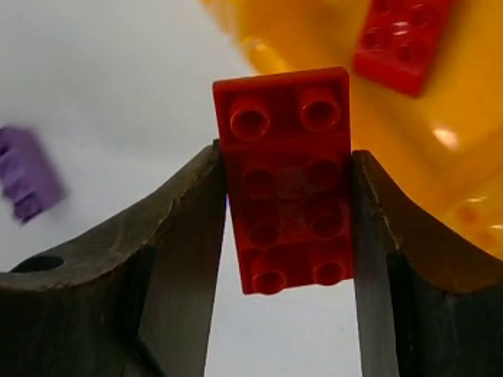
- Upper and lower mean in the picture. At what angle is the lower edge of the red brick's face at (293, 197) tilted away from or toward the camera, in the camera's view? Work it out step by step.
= Normal (right, down, forward): (-0.01, 0.51, -0.86)
Result: 32° away
